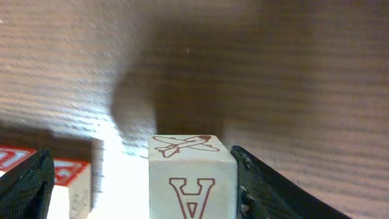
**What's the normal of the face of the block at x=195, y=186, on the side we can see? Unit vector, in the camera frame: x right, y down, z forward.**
(0.19, 0.00, -0.98)

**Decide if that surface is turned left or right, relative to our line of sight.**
right

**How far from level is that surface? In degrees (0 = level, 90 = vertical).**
13 degrees

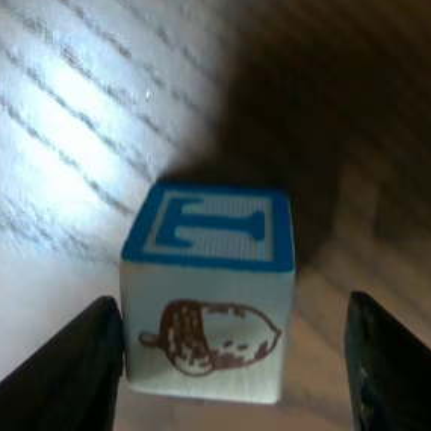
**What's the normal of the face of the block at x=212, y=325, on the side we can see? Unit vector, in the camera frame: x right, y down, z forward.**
(-0.09, 0.47, -0.88)

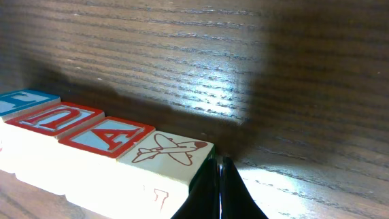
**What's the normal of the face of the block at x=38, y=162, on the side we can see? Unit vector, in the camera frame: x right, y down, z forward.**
(-0.37, 0.30, -0.88)

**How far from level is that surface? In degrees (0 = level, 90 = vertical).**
3 degrees

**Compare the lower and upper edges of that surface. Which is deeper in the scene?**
lower

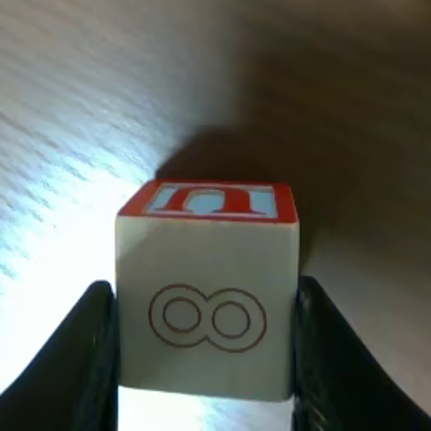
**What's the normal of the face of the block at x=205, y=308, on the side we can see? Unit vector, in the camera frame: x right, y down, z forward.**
(-0.06, 0.17, -0.98)

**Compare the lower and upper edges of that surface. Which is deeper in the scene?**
lower

